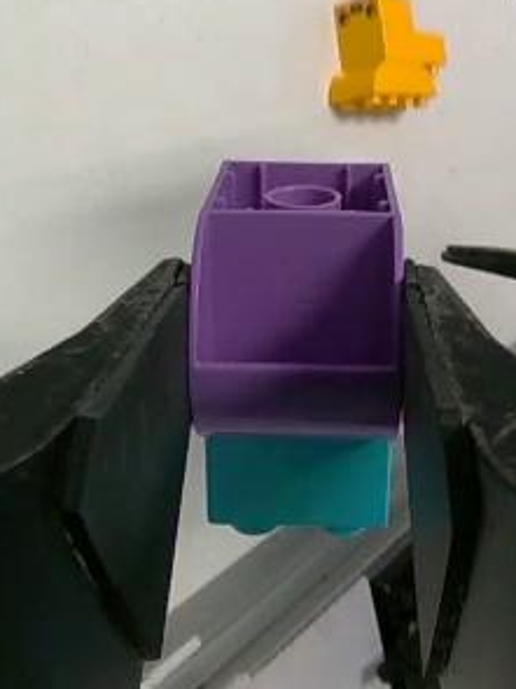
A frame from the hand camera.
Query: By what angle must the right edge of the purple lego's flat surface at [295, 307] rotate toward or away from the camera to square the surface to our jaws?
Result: Turn it toward the camera by 3 degrees.
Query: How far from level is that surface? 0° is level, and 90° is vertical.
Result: 48 degrees.
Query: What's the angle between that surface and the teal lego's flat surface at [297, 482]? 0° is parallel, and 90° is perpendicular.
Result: 30 degrees.
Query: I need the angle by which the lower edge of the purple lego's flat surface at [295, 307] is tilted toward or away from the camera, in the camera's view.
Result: Toward the camera by 2 degrees.
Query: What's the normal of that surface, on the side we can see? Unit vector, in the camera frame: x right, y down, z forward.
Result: (-0.03, 0.00, -1.00)
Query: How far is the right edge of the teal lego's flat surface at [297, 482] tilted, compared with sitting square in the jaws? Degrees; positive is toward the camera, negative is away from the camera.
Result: 0
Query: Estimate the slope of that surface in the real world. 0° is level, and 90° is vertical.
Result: 58 degrees.
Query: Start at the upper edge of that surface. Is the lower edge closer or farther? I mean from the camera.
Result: Farther.
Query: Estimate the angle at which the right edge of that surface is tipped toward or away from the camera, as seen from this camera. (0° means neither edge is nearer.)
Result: Toward the camera by 4 degrees.
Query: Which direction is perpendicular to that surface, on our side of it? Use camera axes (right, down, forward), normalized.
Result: (-0.09, 0.50, -0.86)
